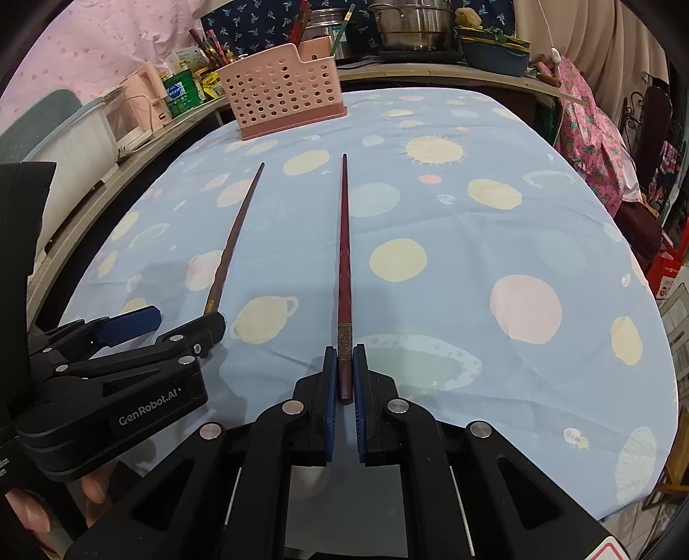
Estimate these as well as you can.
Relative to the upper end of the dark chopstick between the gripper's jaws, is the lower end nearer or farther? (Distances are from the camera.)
Nearer.

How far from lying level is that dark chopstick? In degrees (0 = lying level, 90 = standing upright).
1 deg.

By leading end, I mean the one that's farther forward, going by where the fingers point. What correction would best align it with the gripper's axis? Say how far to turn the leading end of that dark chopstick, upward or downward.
Turn it 37 deg down.

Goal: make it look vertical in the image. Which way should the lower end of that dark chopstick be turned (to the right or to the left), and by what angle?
0 deg.

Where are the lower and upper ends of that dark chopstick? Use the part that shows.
<345, 404> and <344, 154>

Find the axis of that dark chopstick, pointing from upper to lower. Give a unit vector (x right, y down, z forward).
x=0.00, y=0.77, z=-0.64

